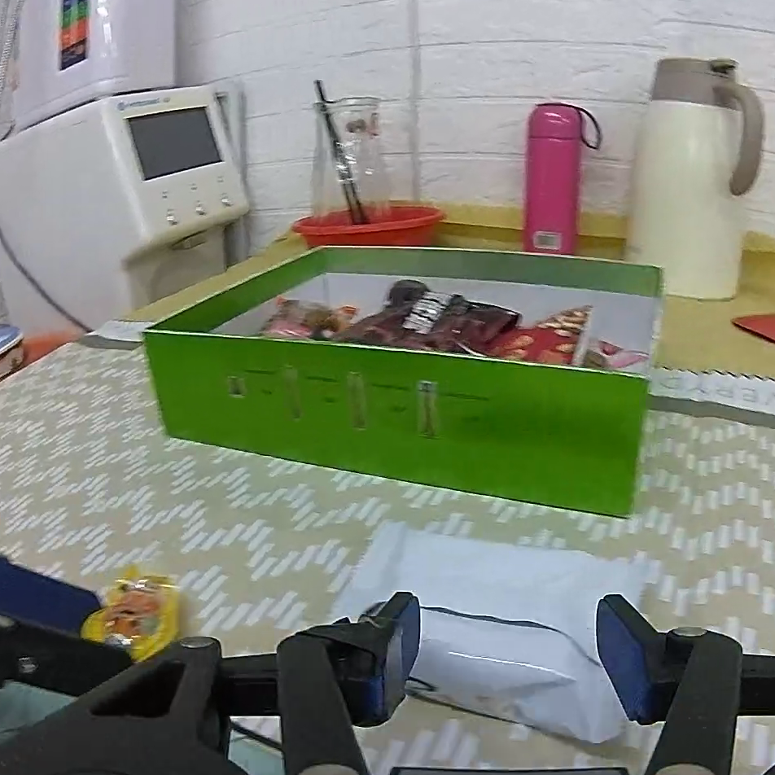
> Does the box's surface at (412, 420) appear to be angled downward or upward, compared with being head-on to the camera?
down
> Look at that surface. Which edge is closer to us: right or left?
right
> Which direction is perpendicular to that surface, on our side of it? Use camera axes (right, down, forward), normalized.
x=-0.43, y=0.42, z=-0.80
